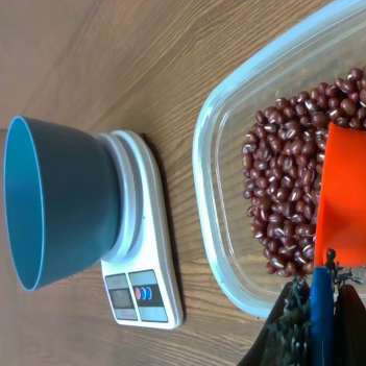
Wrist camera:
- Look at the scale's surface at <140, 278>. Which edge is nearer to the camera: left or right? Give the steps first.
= Normal (right, down, forward): (-0.86, 0.13, -0.50)
Result: right
